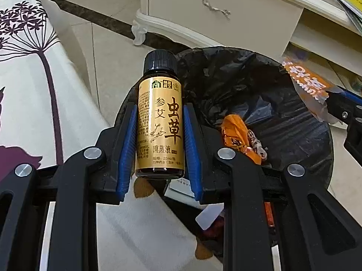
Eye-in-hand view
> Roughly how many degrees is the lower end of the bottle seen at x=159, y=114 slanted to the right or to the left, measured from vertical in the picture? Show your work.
Ends: lower x=161, y=179; upper x=158, y=49
Result: 2° to the right
